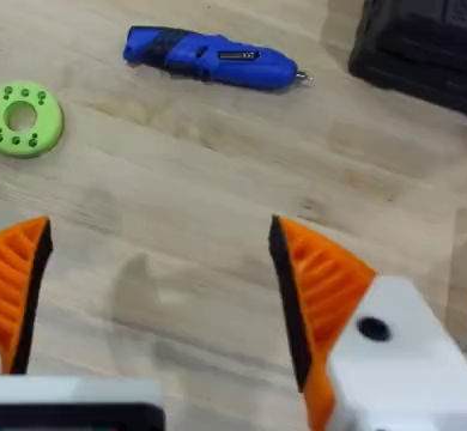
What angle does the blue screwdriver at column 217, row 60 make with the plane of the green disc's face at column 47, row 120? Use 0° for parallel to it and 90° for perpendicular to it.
1 degree
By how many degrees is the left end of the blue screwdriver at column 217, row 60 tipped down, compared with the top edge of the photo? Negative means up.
-12
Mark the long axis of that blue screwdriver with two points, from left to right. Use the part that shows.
column 125, row 40 and column 310, row 80
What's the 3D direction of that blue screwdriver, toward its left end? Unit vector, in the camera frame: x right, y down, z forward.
[-0.96, -0.21, -0.17]
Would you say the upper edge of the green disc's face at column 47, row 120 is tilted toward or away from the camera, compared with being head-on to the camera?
Away
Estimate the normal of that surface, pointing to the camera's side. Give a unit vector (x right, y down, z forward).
[0.22, -0.14, -0.97]
